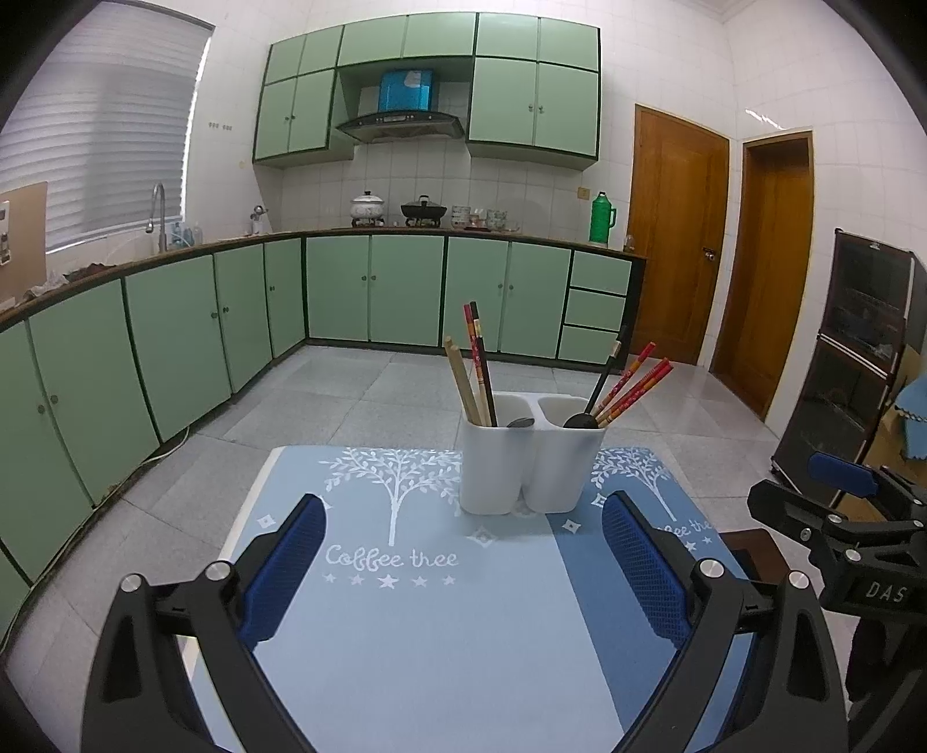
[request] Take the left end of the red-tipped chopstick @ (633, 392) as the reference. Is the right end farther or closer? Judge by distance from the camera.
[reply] Closer.
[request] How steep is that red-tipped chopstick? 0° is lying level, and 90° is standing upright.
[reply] 62 deg.
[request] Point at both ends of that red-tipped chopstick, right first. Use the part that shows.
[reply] (667, 358) and (598, 424)
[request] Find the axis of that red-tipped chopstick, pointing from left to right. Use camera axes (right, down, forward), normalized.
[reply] (0.43, -0.65, -0.62)
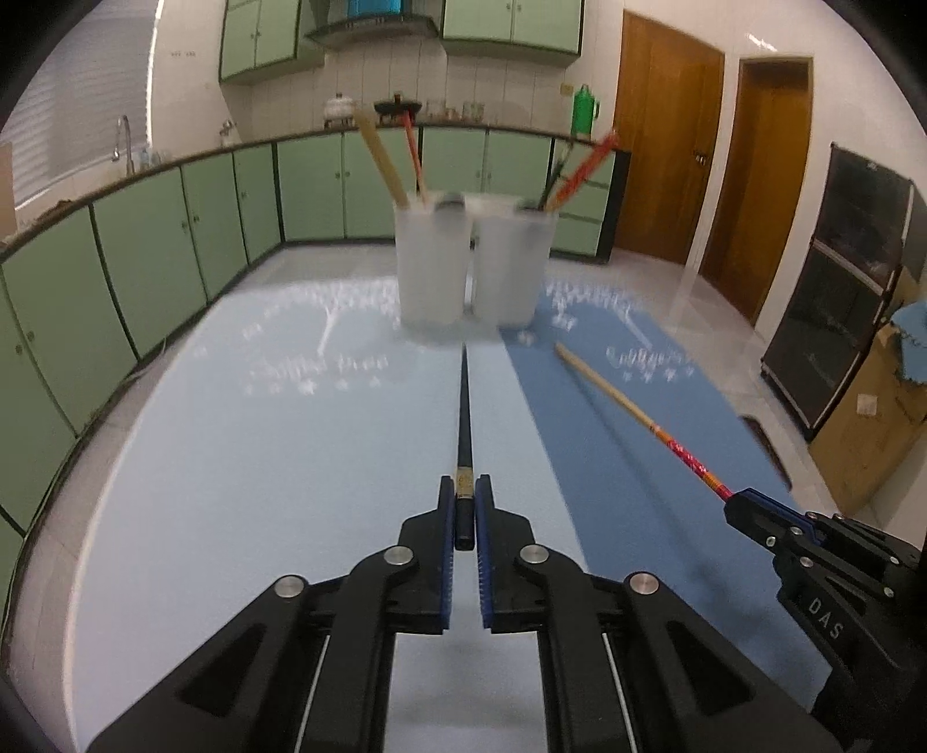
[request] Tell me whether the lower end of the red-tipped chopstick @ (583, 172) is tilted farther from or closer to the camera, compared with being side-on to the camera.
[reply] Farther from the camera.
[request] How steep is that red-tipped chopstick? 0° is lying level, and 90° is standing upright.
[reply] 61 deg.
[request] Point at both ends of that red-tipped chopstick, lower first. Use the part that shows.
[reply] (549, 212) and (617, 133)
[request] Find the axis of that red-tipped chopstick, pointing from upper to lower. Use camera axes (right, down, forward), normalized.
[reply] (-0.46, 0.48, 0.75)
